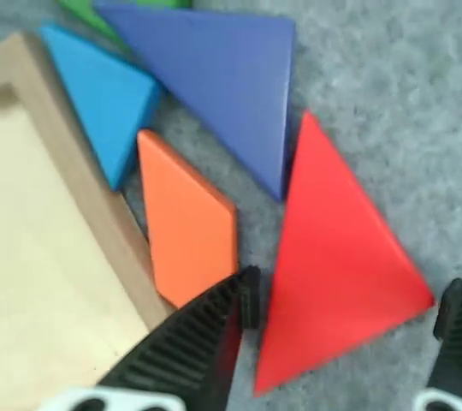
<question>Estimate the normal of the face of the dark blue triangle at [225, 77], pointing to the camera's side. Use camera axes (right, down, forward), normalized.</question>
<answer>x=0.02, y=0.32, z=-0.95</answer>
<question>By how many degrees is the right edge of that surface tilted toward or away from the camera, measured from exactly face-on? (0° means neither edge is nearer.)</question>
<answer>1° away</answer>
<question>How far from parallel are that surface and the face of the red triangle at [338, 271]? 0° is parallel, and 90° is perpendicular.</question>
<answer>18°</answer>
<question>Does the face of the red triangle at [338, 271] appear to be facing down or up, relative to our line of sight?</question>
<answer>down</answer>
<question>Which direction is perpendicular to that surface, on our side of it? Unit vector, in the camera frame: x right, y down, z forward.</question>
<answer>x=-0.28, y=0.26, z=-0.92</answer>
